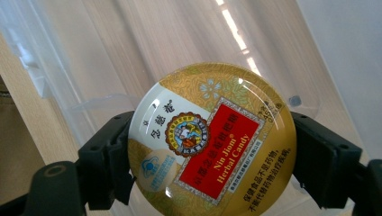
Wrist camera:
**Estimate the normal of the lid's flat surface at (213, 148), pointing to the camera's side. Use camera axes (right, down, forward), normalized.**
(-0.01, 0.07, -1.00)

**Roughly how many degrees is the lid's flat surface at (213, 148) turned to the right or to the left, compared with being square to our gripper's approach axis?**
1° to the left

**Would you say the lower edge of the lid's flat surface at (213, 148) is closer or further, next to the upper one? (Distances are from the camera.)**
Further

